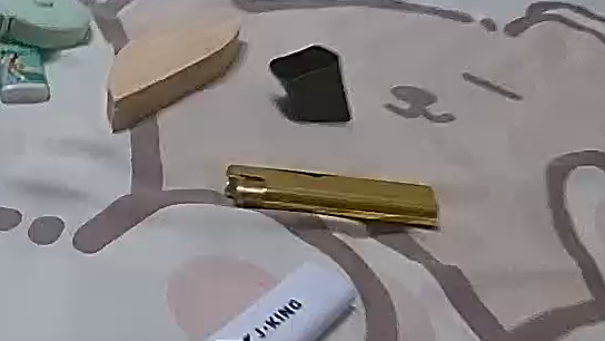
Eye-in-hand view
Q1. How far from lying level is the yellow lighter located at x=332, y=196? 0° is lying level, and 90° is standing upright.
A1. 0 degrees

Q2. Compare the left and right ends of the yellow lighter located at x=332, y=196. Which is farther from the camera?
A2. The right end

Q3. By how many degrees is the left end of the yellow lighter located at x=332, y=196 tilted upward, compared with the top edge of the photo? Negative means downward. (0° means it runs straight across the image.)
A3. 7

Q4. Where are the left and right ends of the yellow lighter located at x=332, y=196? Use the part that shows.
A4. x=225, y=182 and x=439, y=210

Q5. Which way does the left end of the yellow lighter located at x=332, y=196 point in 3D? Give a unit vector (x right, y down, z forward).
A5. x=-0.99, y=-0.12, z=-0.12

